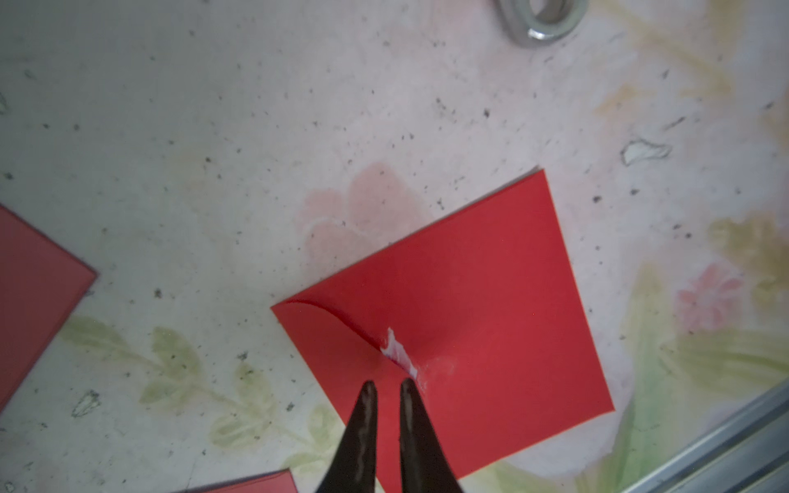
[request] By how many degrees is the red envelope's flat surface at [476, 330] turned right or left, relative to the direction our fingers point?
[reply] 4° right
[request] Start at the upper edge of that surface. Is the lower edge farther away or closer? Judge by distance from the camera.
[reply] farther away
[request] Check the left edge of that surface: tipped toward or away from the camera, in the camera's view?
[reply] toward the camera
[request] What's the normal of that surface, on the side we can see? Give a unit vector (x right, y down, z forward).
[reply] (0.08, 0.27, -0.96)
